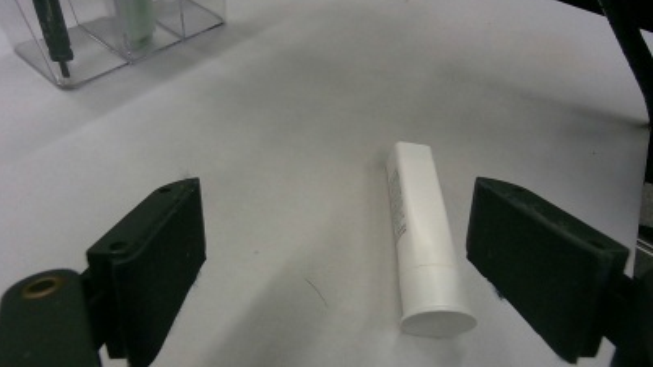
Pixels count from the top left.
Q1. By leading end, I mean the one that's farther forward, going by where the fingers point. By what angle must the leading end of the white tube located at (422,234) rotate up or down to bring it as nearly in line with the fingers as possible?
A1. turn it 29° down

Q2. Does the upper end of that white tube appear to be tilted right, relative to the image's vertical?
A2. no

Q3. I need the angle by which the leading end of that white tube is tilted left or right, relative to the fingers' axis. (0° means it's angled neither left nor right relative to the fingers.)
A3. 5° right

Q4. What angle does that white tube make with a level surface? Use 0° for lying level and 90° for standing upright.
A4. 3°

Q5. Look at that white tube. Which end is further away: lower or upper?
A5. upper

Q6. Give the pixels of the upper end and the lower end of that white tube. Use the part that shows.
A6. (407,141) and (438,336)

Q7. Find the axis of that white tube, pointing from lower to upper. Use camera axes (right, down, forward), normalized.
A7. (0.05, -0.74, 0.67)

